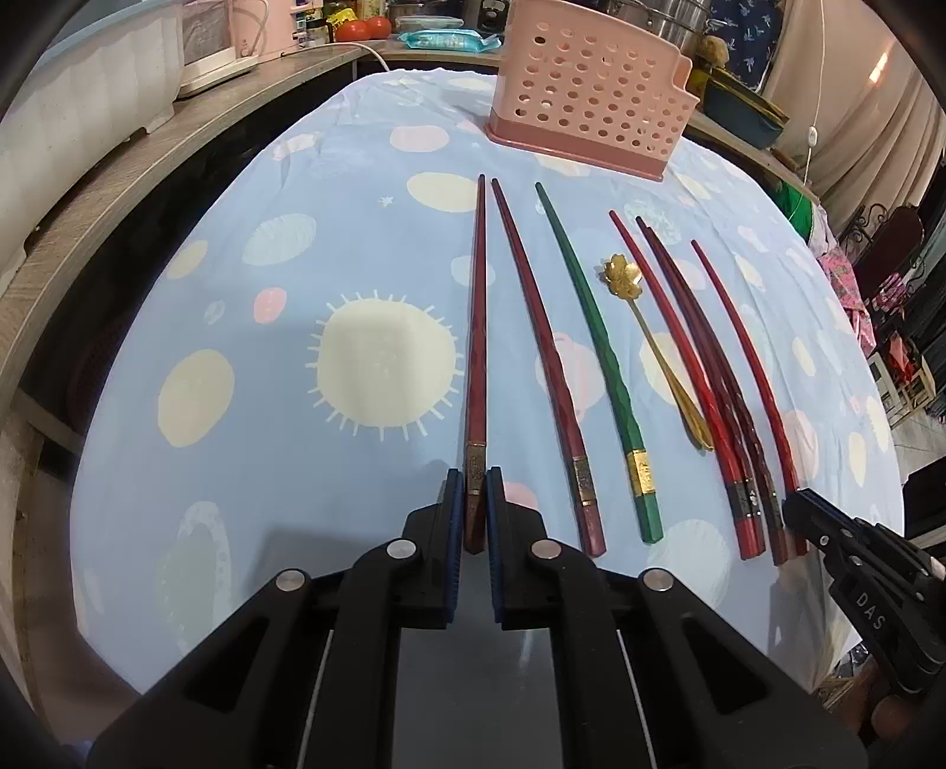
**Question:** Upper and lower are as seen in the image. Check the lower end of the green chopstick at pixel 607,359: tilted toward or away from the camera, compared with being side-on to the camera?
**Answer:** Toward

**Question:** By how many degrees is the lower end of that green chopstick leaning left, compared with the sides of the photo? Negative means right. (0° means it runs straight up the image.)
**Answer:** -18

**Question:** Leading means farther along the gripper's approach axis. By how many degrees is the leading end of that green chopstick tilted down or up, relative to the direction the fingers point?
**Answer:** Up by 46°

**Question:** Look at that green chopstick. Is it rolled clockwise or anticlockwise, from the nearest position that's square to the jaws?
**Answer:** Anticlockwise

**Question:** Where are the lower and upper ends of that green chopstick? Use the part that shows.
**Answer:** 654,543 and 536,183

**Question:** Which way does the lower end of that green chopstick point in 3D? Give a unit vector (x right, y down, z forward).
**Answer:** x=0.11, y=0.88, z=-0.47

